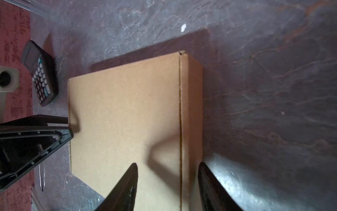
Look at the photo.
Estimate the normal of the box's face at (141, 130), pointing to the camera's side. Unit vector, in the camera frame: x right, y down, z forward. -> x=-0.51, y=0.04, z=-0.86
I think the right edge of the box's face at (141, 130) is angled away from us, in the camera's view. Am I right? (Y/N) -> N
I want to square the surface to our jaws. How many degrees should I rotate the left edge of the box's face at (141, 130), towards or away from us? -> turn it towards us by 32°
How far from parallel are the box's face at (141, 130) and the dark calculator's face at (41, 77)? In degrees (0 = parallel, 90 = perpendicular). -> 8°
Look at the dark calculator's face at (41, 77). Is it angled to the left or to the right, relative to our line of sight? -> left
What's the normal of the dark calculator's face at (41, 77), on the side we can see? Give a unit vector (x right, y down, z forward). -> x=-0.47, y=0.17, z=-0.87
